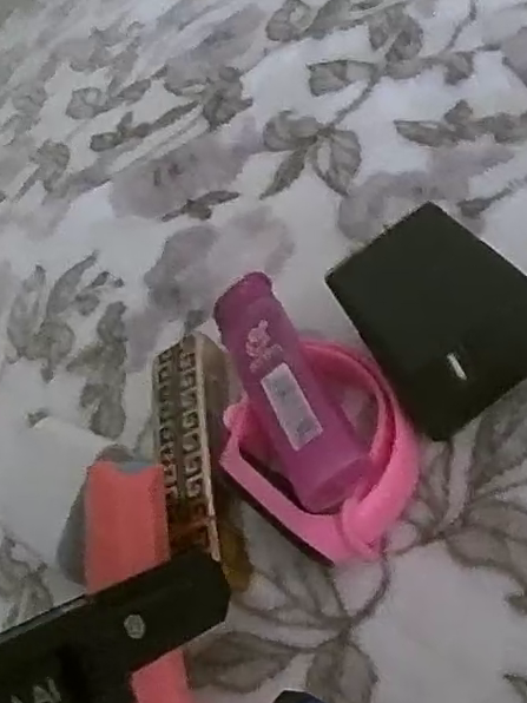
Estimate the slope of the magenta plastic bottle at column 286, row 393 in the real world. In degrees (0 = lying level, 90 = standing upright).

2 deg.

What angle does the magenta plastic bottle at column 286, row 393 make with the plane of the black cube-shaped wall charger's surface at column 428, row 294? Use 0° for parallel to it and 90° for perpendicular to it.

2 deg.

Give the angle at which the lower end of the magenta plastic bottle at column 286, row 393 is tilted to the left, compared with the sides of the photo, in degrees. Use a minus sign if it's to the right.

-26

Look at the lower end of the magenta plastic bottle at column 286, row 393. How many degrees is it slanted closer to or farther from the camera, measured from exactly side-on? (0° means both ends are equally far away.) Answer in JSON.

{"direction": "closer", "degrees": 44}

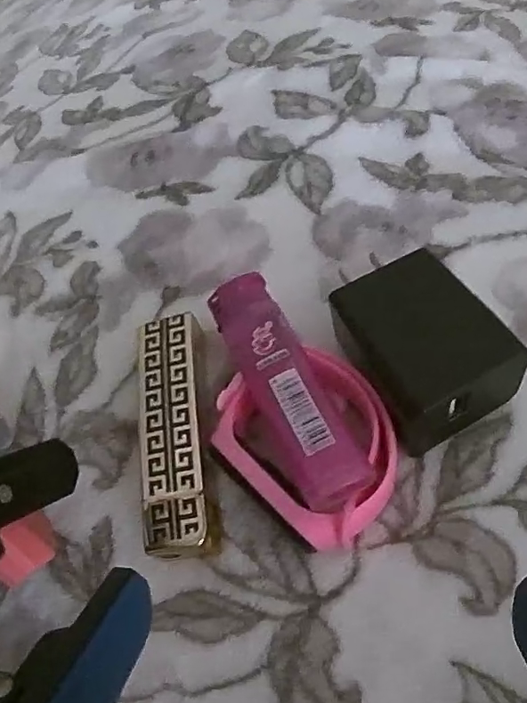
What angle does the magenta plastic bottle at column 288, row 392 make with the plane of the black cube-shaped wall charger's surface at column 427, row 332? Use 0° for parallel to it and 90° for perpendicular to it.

2 deg.

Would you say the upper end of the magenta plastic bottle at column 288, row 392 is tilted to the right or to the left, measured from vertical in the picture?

Left.

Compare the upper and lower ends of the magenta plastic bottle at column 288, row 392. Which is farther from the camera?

The upper end.

